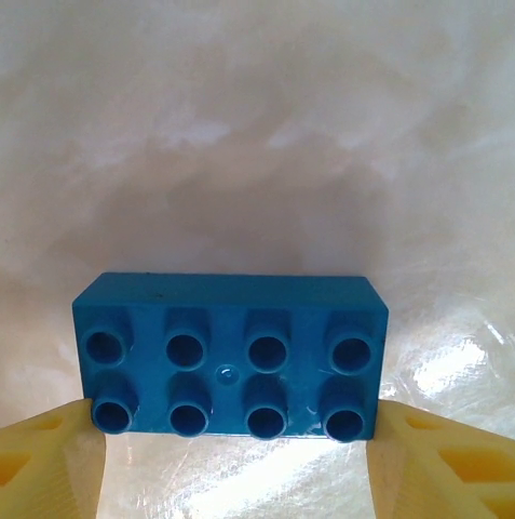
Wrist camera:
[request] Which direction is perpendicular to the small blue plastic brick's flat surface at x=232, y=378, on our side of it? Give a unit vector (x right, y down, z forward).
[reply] (-0.01, 0.22, -0.98)
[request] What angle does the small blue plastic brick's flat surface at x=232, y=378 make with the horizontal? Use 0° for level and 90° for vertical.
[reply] 5 degrees.
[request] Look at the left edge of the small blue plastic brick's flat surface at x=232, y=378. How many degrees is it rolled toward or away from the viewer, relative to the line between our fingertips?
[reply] 4 degrees away.
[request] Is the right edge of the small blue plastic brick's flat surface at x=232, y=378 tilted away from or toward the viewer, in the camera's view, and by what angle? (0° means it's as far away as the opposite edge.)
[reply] 4 degrees toward.
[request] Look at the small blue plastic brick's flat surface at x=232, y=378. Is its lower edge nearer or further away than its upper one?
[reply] Further away.
